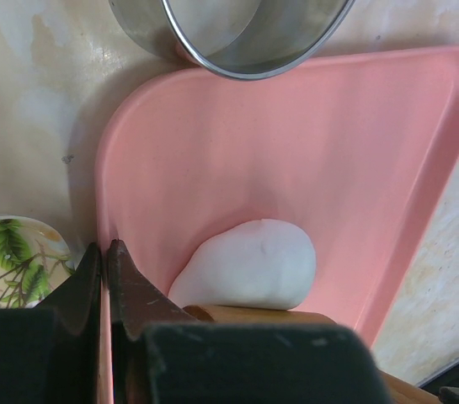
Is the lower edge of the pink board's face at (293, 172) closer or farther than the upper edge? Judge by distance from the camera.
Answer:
Farther
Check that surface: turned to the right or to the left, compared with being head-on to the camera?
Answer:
Right
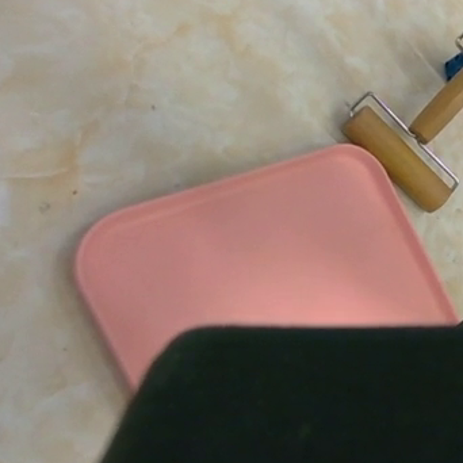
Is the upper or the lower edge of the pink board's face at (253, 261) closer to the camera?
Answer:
Lower
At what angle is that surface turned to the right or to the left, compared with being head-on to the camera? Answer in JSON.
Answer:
{"direction": "right", "degrees": 25}
